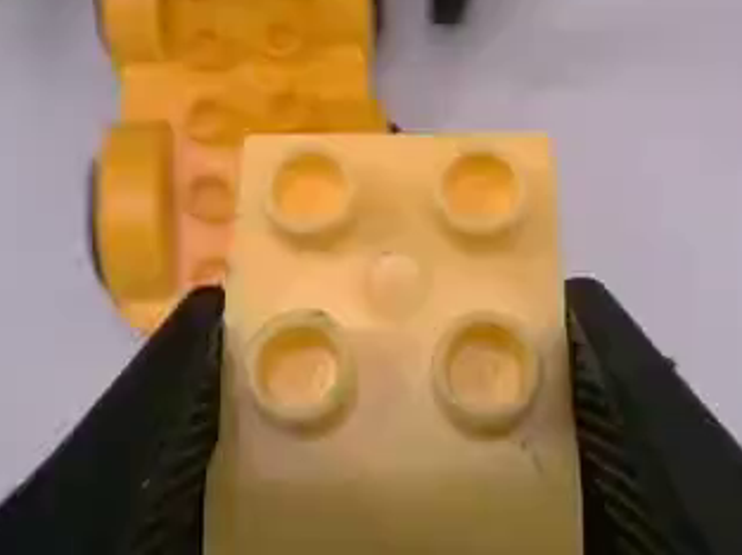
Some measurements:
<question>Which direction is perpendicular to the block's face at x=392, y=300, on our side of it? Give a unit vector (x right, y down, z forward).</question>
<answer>(-0.01, -0.25, -0.97)</answer>
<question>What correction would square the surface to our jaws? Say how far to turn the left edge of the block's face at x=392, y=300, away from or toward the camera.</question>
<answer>turn it 2 degrees away from the camera</answer>
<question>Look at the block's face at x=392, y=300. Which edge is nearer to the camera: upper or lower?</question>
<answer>the lower edge</answer>
